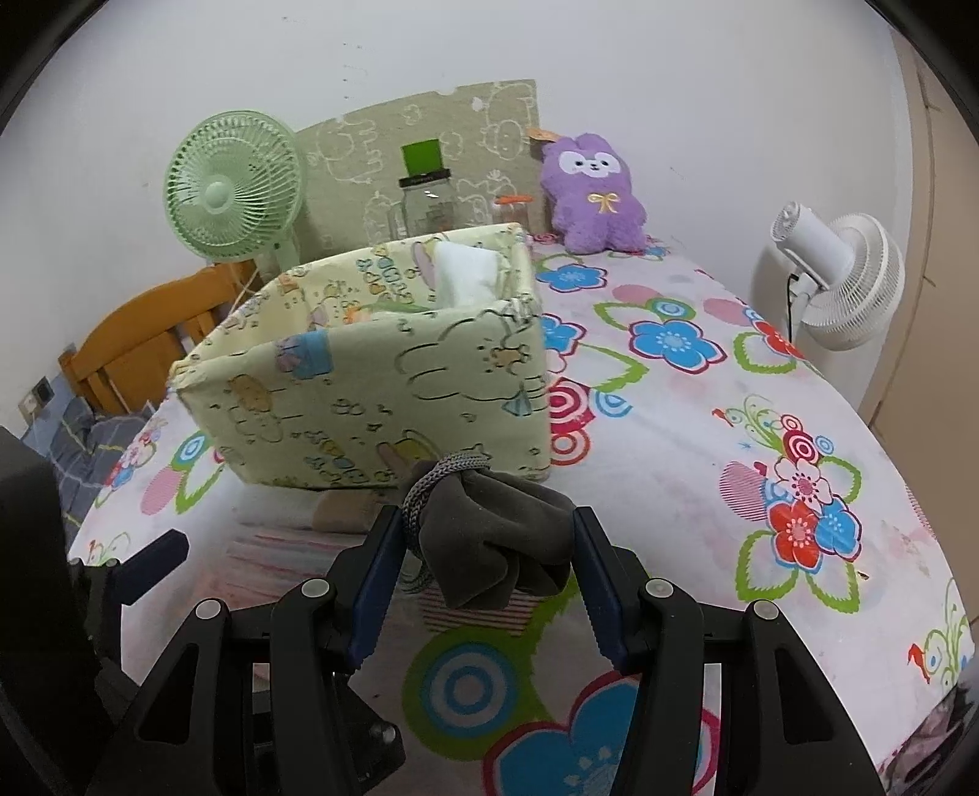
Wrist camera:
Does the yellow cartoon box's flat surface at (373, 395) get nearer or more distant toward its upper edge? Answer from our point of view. Nearer.
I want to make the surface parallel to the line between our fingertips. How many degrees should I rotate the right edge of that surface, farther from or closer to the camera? Turn it 1° farther from the camera.
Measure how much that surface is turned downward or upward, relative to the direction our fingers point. 27° downward.
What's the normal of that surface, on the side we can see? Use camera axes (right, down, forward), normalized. [-0.01, 0.63, -0.78]
